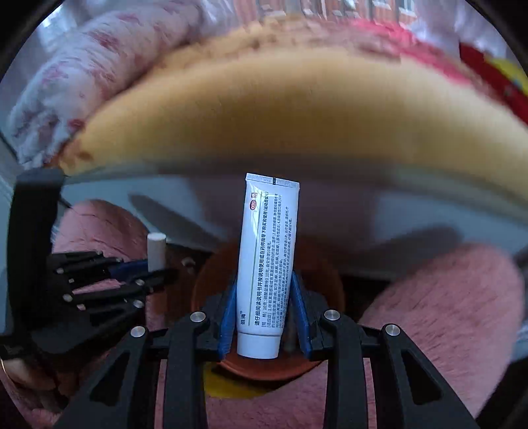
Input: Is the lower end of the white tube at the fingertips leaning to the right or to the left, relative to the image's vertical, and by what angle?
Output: To the left by 5 degrees.
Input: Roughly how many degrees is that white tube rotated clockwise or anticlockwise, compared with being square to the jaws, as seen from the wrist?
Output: Clockwise by 5 degrees.
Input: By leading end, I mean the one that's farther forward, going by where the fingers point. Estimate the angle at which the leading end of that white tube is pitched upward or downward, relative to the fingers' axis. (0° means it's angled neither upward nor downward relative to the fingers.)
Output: Upward by 65 degrees.
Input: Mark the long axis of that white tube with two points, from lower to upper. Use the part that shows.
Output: (257, 358) and (272, 175)
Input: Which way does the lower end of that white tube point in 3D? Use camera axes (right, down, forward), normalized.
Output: x=-0.08, y=0.97, z=-0.24
